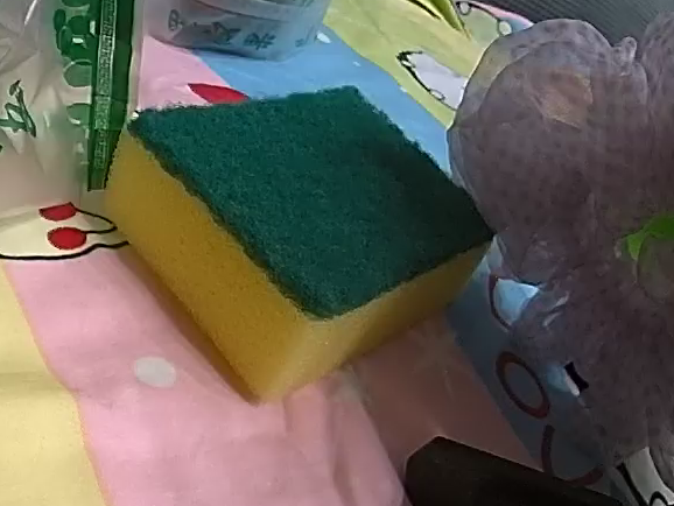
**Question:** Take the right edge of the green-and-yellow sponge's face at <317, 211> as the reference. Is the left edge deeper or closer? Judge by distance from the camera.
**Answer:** closer

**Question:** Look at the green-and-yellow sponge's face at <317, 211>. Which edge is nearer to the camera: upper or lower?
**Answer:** lower

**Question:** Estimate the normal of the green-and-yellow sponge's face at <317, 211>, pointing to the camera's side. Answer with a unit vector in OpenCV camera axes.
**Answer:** (0.47, -0.69, -0.55)

